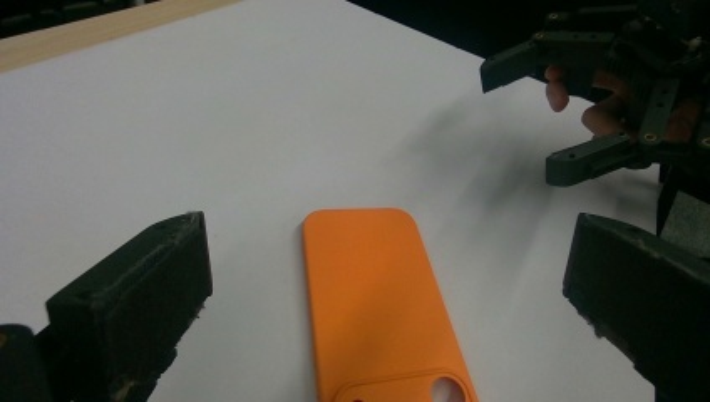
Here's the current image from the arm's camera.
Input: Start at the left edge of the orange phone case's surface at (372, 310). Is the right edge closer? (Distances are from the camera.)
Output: Nope.
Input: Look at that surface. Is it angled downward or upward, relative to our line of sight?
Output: Upward.
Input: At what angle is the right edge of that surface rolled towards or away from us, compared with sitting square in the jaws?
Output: 10 degrees away from us.
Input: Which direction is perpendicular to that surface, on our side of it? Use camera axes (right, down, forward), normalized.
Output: x=0.17, y=-0.66, z=-0.73
